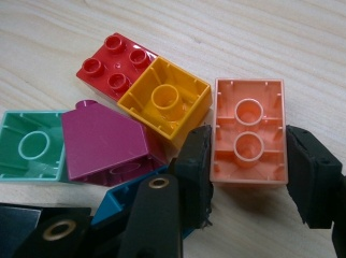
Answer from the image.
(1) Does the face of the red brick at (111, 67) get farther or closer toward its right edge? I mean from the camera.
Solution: Closer
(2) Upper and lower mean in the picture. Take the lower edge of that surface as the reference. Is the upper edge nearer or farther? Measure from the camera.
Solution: Farther
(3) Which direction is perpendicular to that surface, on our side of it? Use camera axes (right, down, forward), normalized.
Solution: x=-0.24, y=-0.32, z=-0.92
